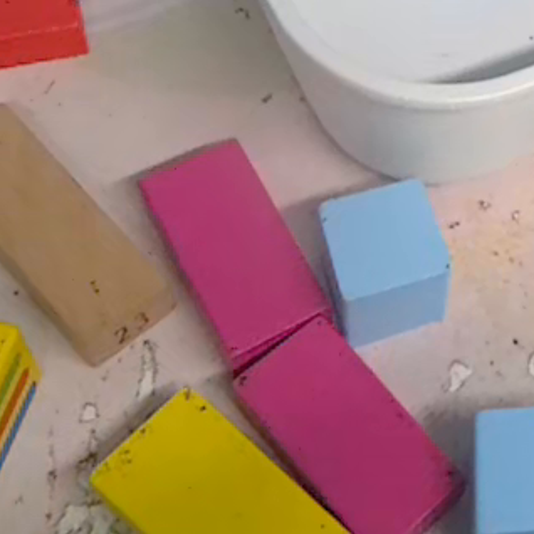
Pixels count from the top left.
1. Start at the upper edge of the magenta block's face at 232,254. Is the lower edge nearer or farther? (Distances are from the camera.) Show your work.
Normal (right, down, forward): x=-0.10, y=-0.44, z=-0.89
Result: nearer
